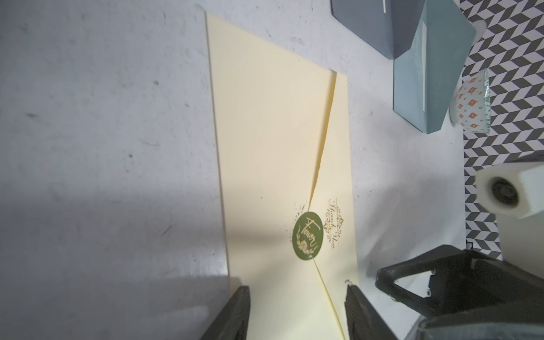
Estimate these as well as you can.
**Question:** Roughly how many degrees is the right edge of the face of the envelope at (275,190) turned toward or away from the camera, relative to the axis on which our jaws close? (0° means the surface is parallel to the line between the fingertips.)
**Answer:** 40 deg away from the camera.

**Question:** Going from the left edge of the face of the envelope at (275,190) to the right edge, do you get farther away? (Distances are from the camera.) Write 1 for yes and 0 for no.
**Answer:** 1

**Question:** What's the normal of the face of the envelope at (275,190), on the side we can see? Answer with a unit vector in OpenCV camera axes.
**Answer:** (0.57, -0.07, -0.82)

